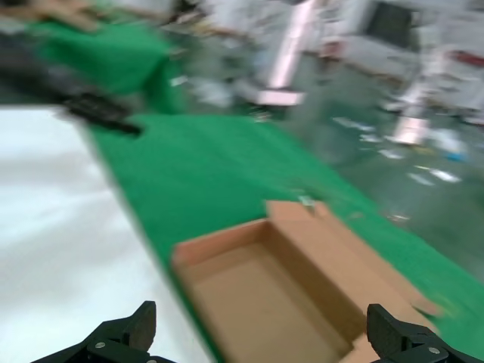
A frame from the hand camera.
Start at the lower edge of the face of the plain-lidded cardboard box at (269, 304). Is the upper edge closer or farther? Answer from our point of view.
farther

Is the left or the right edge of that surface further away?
right

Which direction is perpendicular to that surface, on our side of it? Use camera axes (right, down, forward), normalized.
x=0.31, y=-0.79, z=-0.52

